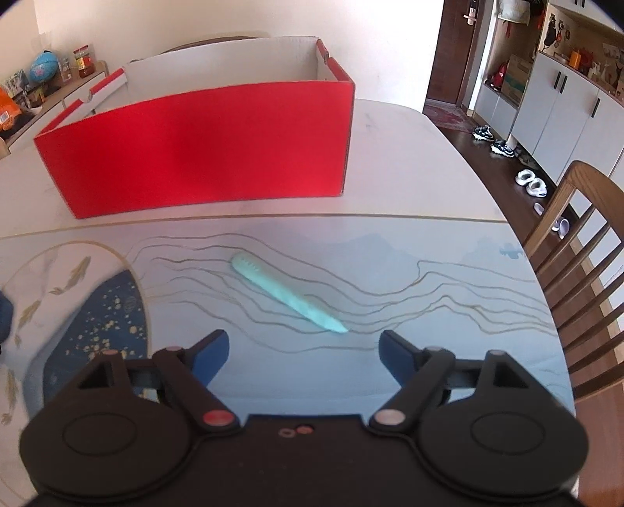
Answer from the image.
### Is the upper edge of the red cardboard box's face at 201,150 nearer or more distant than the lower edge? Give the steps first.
Normal (right, down, forward): x=0.08, y=0.81, z=-0.58
Result: Nearer.

